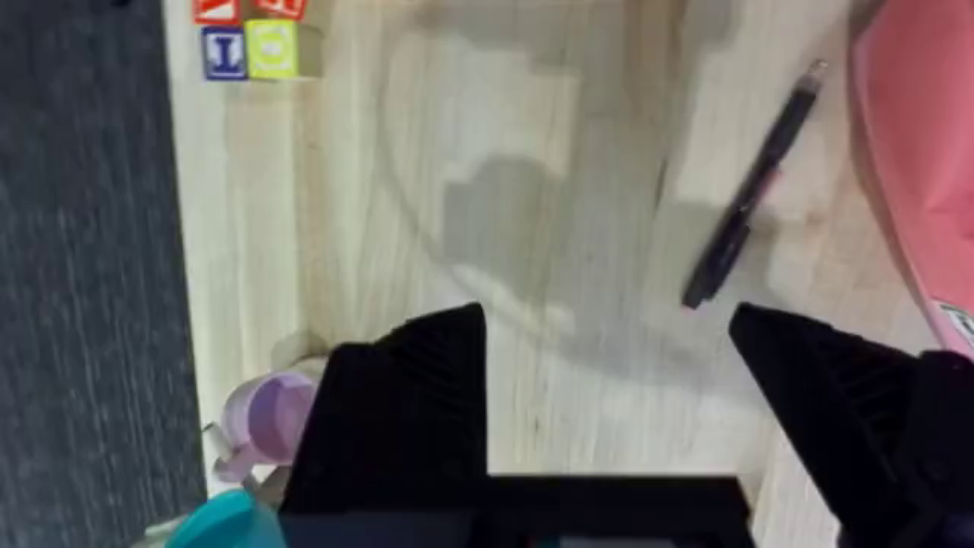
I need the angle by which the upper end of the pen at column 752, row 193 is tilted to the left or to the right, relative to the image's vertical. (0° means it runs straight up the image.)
27° to the right
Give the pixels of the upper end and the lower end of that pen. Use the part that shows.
column 821, row 60 and column 692, row 309
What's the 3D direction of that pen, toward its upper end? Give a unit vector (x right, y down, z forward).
x=0.32, y=-0.89, z=-0.33
